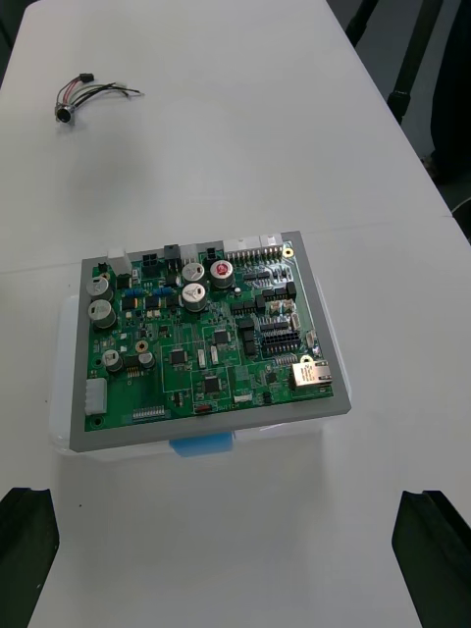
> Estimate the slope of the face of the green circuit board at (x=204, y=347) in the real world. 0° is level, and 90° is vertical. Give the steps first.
Normal (right, down, forward): x=-0.04, y=-0.48, z=-0.88
Up: x=-0.03, y=-0.51, z=-0.86
Result: 2 deg
